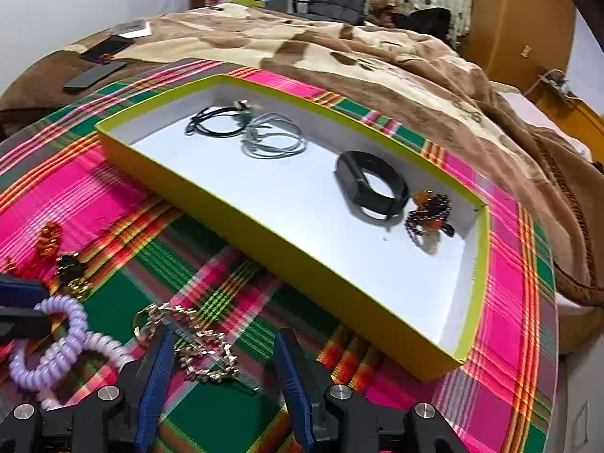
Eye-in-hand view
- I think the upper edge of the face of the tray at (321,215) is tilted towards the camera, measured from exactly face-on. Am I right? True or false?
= false
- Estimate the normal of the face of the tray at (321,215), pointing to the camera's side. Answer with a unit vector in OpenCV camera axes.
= x=0.20, y=-0.65, z=-0.73
